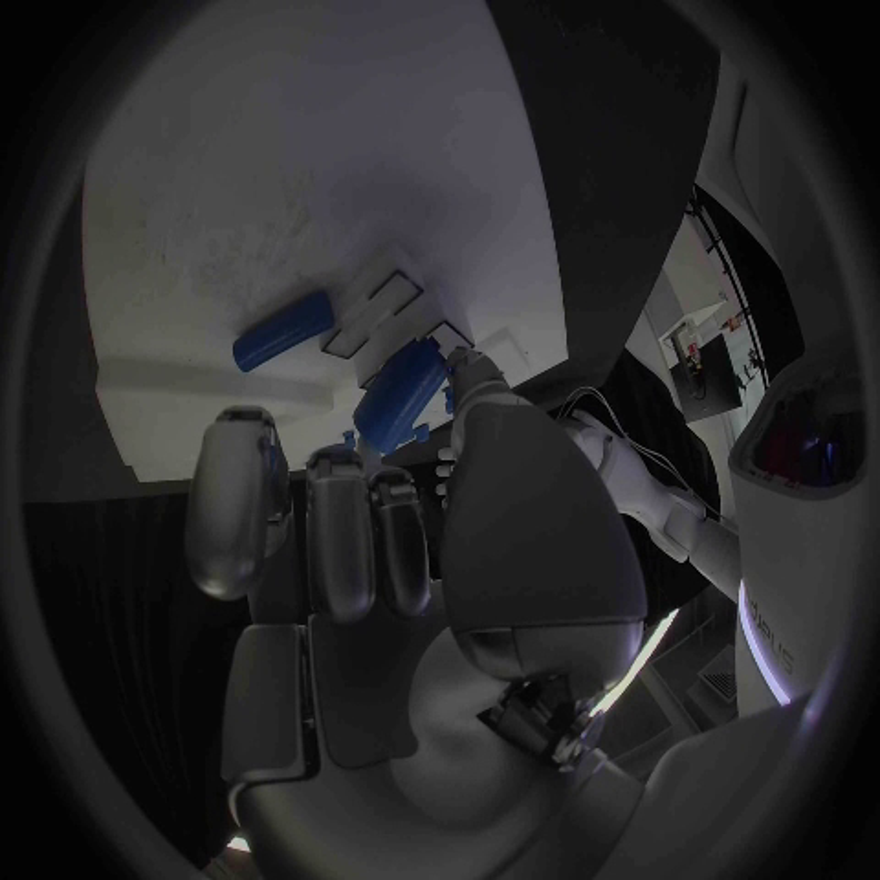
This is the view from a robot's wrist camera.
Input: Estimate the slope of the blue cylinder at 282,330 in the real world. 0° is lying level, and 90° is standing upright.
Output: 1°
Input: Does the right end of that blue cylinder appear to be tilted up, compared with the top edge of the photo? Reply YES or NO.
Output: YES
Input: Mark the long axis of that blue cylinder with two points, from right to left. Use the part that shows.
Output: 331,307 and 234,358
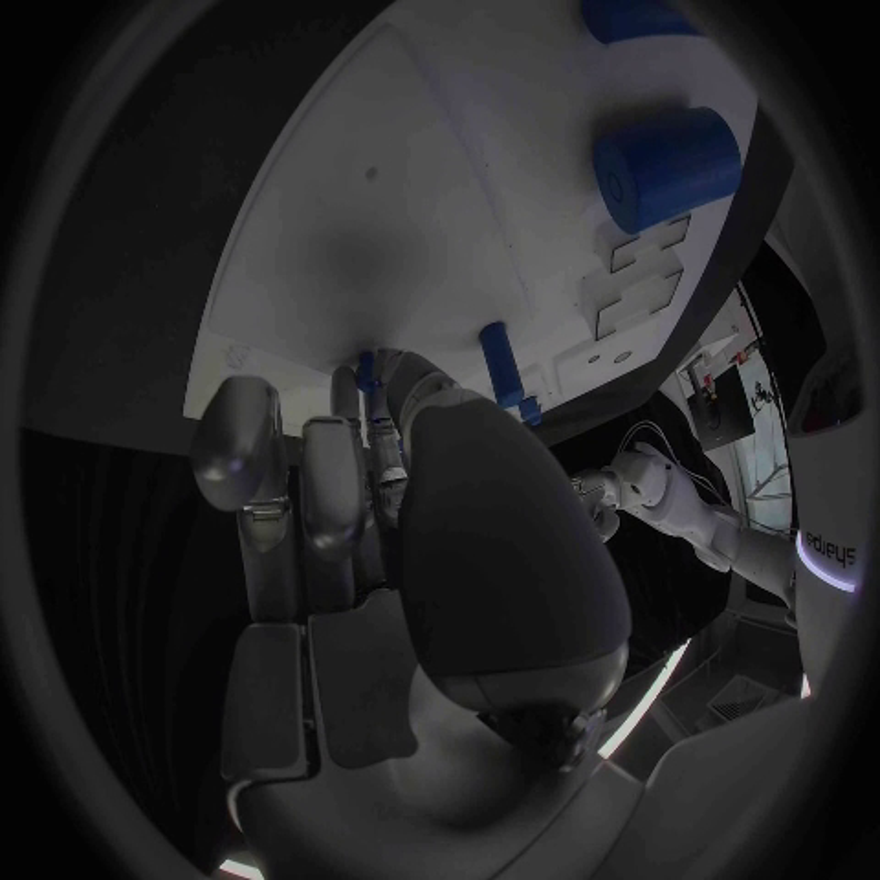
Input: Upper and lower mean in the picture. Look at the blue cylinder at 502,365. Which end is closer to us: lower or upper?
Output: the lower end
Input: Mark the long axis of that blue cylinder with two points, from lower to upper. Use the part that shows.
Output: 514,406 and 489,325
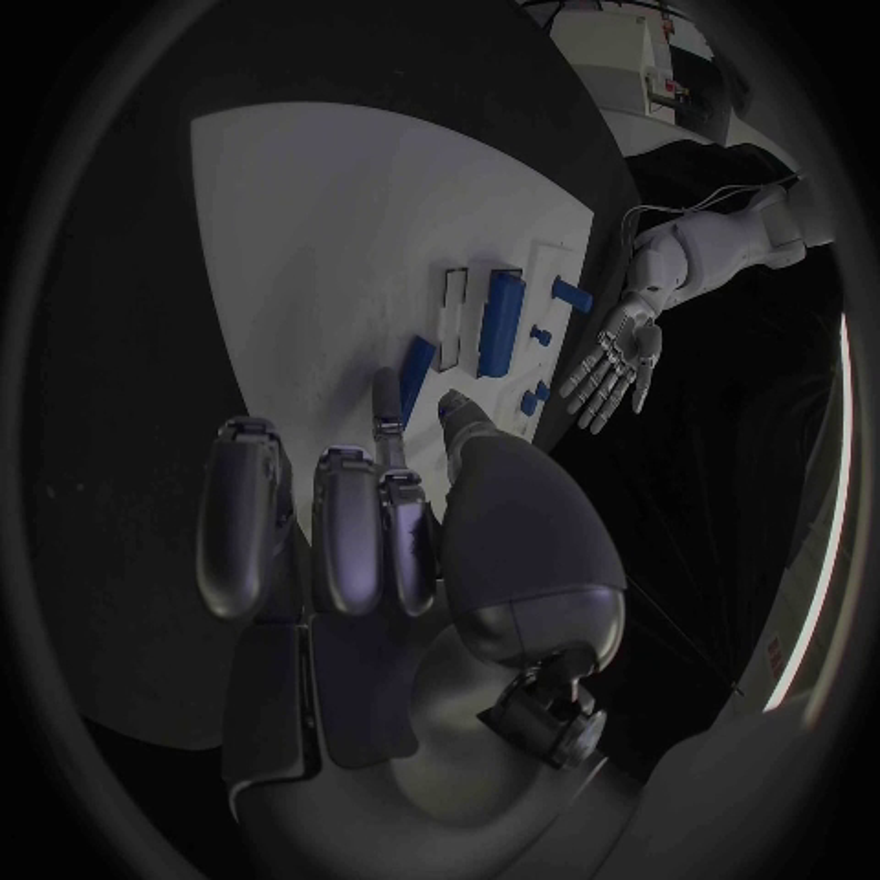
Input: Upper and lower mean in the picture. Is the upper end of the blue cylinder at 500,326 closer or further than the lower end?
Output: closer
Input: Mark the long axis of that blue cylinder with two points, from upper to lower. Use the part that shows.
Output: 508,272 and 491,378
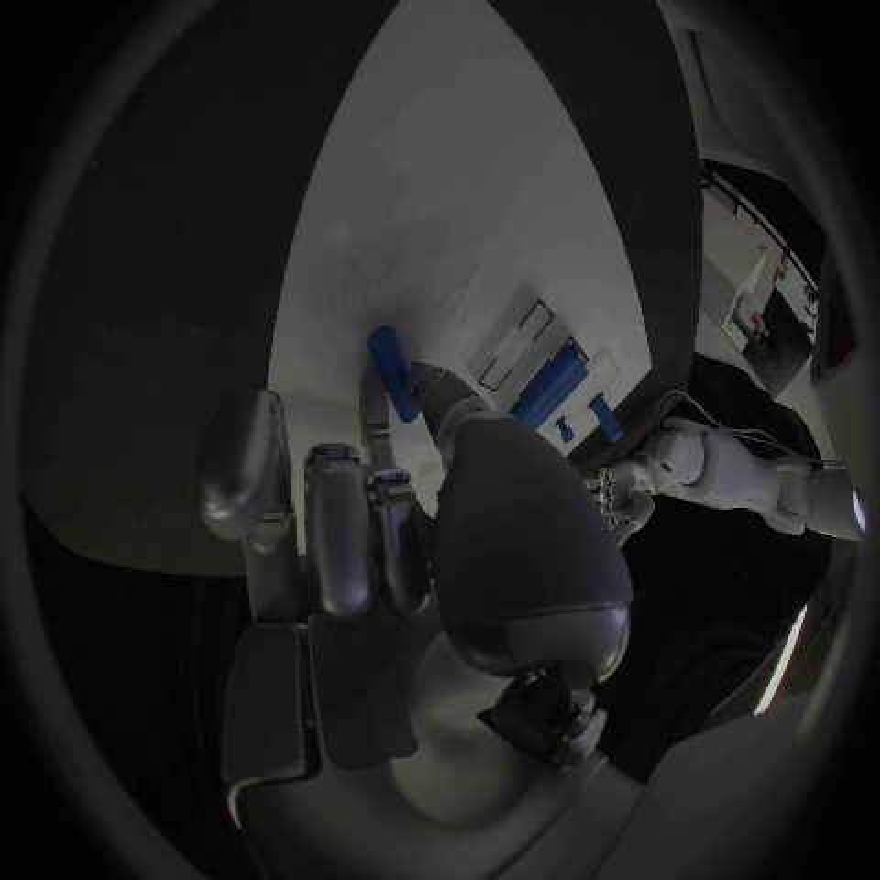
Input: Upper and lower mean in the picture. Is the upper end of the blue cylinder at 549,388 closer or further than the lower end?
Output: closer
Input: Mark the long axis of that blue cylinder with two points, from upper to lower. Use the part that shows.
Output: 582,354 and 517,422
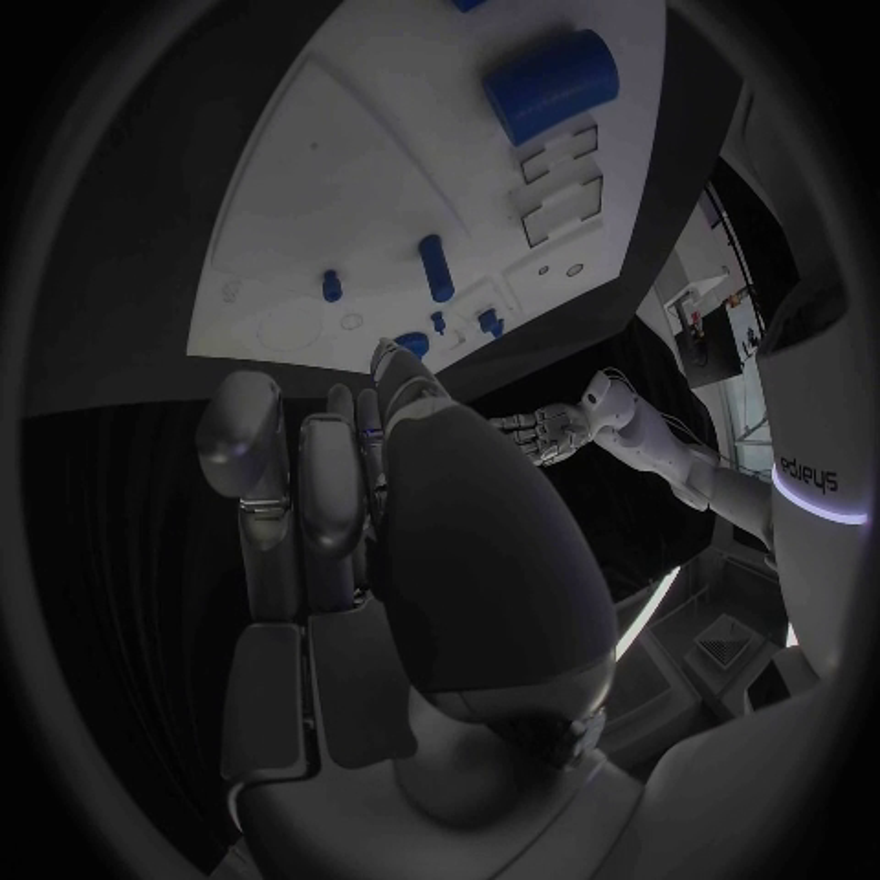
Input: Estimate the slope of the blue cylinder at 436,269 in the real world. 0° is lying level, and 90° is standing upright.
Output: 86°
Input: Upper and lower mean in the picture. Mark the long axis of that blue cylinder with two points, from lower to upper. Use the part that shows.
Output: 445,301 and 427,236
